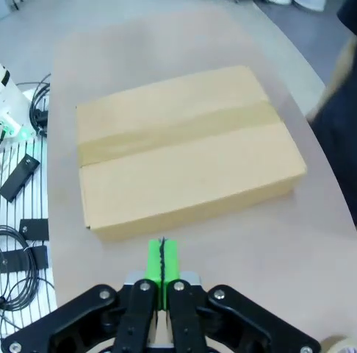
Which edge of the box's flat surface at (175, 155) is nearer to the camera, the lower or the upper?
Lower

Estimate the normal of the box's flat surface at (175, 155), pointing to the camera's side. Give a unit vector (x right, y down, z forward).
(-0.02, -0.43, -0.90)

